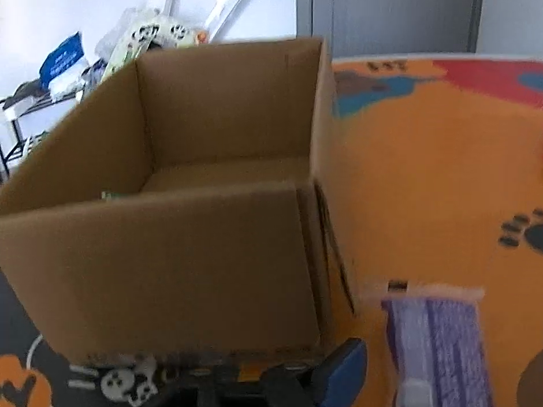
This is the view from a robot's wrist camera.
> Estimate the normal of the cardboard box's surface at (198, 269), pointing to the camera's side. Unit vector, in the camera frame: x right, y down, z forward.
[-0.10, 0.55, -0.83]
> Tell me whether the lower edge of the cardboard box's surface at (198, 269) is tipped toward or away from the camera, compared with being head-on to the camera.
Away from the camera
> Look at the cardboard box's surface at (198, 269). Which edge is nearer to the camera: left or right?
The right edge
